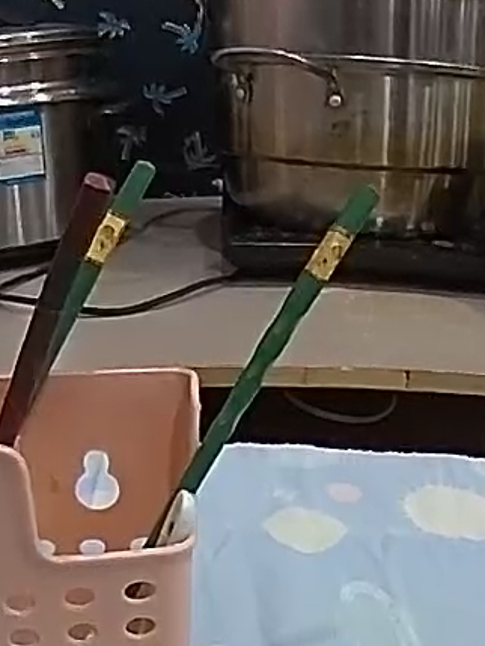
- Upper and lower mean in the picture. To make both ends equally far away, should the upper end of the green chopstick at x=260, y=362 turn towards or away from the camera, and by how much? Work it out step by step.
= Ends: upper x=371, y=186; lower x=153, y=544
Axis, lower to upper (right, down, forward): x=0.50, y=-0.86, z=0.08
Result: turn it towards the camera by 3 degrees
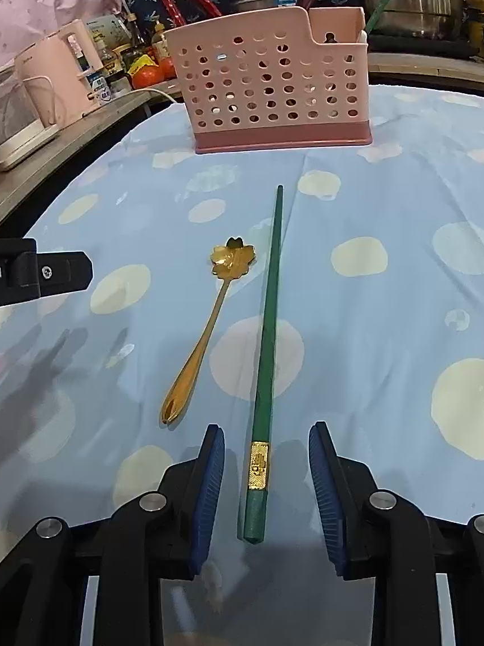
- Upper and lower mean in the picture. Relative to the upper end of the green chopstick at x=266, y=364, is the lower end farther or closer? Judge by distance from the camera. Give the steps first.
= Ends: lower x=253, y=543; upper x=279, y=185
Axis, upper to lower (right, down, forward): x=-0.10, y=0.76, z=-0.64
Result: closer
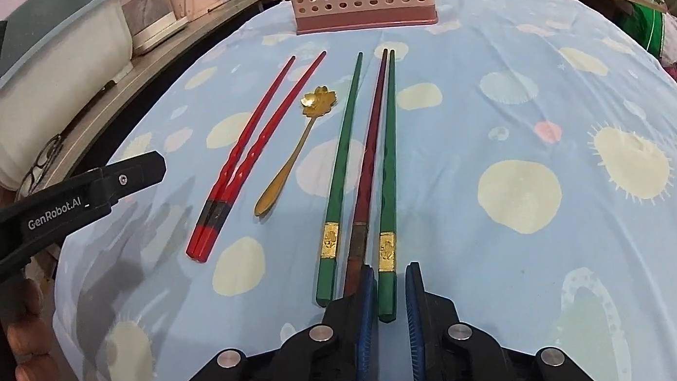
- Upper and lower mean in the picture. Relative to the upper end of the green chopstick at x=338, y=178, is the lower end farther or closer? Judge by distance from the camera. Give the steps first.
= Ends: lower x=323, y=306; upper x=360, y=52
Axis, upper to lower (right, down, forward): x=-0.10, y=0.74, z=-0.66
Result: closer
